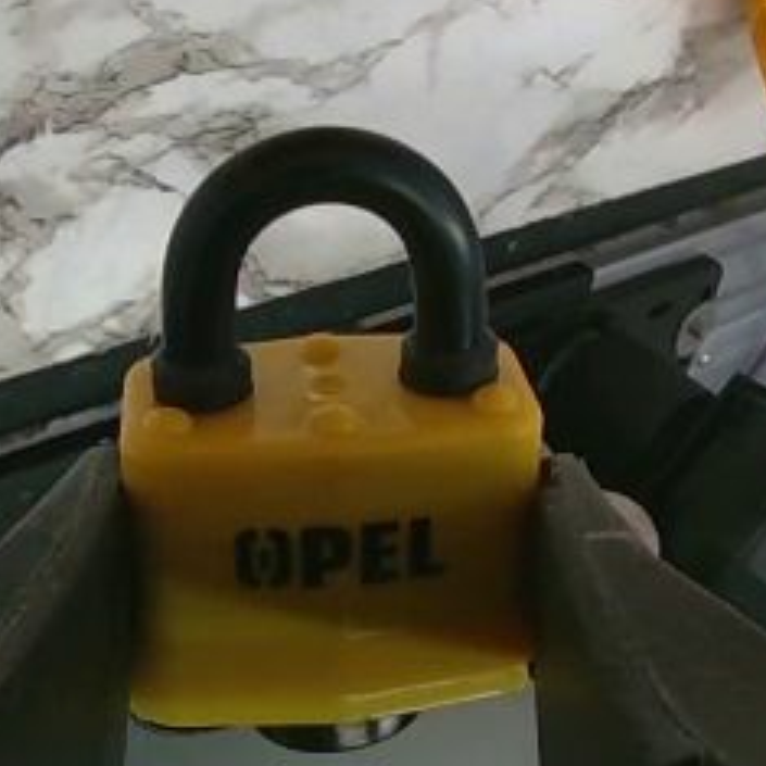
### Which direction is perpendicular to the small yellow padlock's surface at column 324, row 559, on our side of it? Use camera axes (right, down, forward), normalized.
[0.14, 0.36, -0.92]

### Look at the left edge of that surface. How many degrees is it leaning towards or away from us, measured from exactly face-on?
Towards by 6 deg

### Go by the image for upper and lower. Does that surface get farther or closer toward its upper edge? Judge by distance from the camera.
Closer

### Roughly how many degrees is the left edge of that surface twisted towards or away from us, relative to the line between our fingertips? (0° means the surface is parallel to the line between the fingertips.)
Towards by 9 deg

